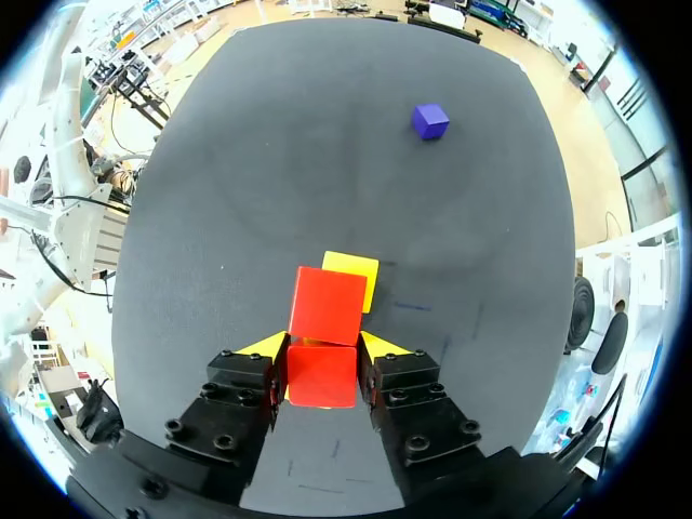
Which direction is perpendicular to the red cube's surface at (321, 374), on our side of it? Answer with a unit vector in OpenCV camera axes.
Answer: x=0.02, y=-0.05, z=-1.00
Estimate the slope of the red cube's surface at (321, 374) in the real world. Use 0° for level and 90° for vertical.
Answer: 5 degrees
